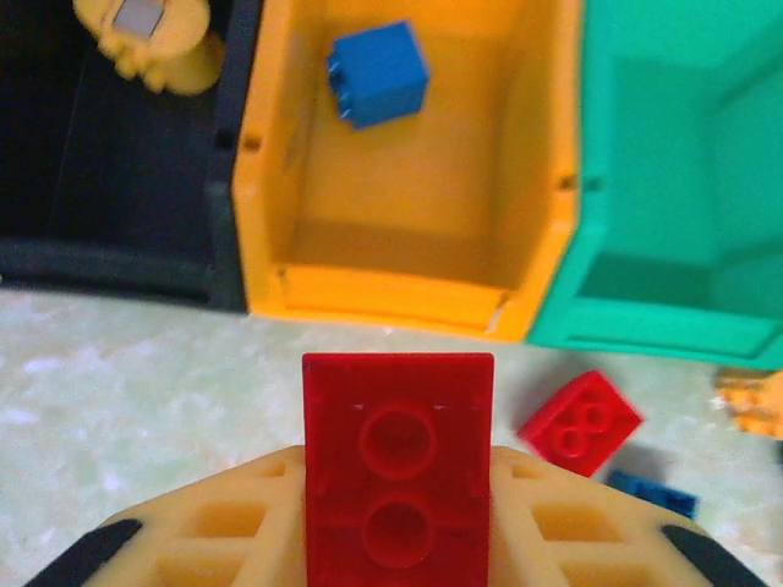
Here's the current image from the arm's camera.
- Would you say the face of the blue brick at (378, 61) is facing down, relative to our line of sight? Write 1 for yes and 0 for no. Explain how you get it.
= Normal (right, down, forward): (0.07, -0.13, -0.99)
Result: 0
